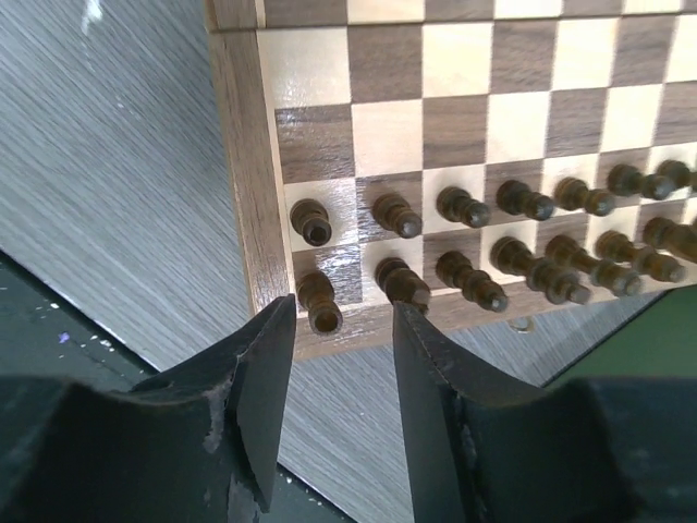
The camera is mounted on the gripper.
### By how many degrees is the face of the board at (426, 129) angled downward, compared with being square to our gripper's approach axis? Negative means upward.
-29

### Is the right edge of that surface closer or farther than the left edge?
farther

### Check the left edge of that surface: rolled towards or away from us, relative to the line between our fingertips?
towards

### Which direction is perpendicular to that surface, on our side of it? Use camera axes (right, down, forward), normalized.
(0.23, 0.35, -0.91)

